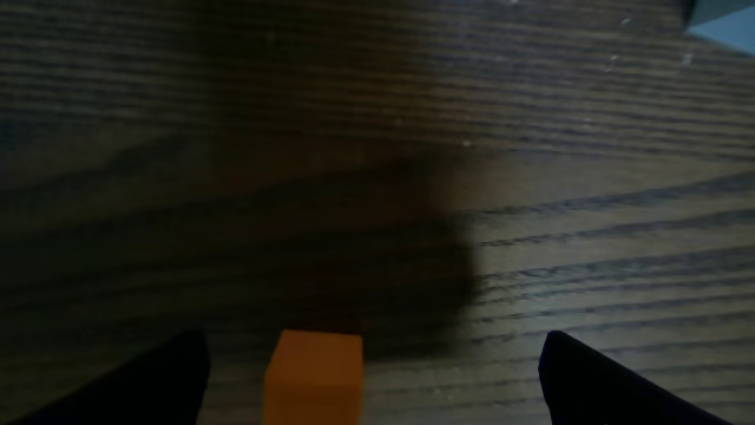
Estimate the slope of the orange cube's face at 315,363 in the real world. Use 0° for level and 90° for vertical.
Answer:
86 degrees
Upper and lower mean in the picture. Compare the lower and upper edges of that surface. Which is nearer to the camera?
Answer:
the lower edge
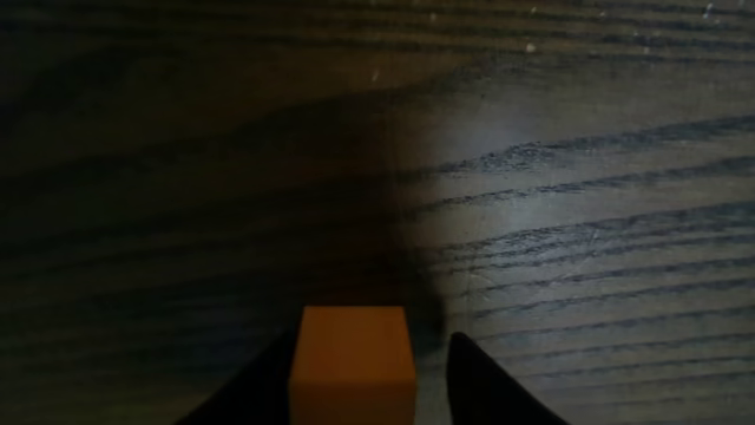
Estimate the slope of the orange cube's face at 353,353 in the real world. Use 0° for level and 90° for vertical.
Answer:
84 degrees
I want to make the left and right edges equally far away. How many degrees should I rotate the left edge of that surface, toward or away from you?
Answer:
turn it 1 degree away from me
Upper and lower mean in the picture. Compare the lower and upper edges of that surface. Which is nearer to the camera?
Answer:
the lower edge
